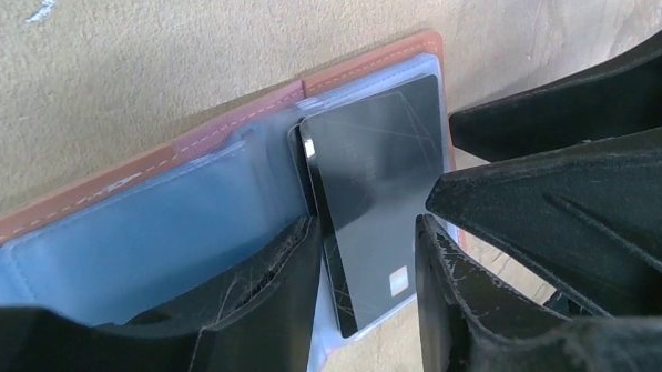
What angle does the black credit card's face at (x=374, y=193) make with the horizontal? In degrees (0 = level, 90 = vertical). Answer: 5°
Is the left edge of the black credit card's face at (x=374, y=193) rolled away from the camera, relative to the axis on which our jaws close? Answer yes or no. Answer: No
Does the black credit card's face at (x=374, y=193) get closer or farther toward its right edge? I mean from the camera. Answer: Farther
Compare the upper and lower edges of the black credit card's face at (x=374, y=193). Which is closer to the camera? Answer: The upper edge
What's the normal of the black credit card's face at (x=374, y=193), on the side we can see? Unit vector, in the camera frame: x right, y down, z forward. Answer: (0.54, 0.29, -0.79)
